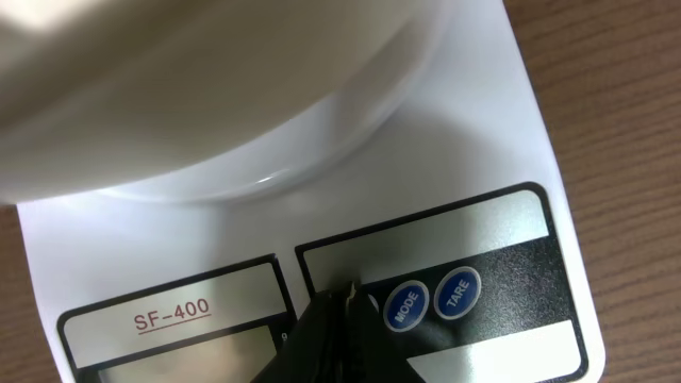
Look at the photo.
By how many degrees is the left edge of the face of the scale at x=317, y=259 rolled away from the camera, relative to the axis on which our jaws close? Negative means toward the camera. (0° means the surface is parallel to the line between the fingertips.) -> 4
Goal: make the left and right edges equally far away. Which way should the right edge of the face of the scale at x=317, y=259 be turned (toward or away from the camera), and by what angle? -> Turn it away from the camera by 8 deg
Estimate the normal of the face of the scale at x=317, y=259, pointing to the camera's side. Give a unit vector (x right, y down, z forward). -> x=-0.07, y=0.03, z=-1.00
